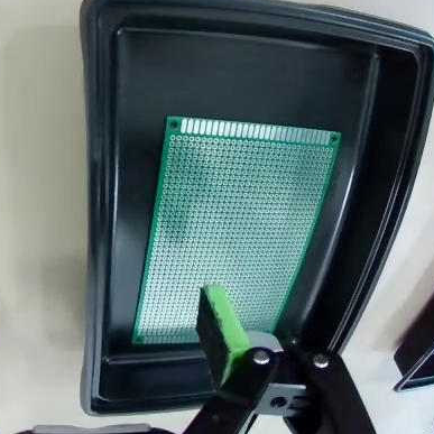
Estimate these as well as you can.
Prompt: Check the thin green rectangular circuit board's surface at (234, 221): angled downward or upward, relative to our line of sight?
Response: Down.

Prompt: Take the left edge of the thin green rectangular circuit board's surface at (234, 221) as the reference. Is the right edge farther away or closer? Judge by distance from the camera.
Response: Farther away.

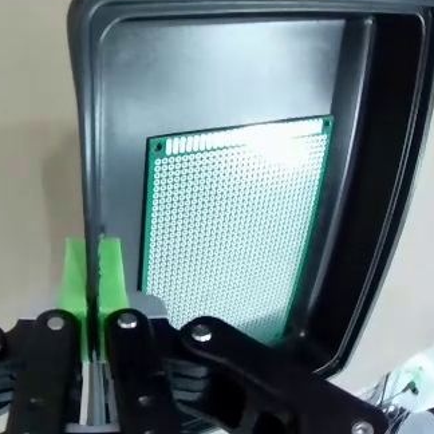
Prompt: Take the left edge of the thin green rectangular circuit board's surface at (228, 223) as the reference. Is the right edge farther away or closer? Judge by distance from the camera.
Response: Farther away.

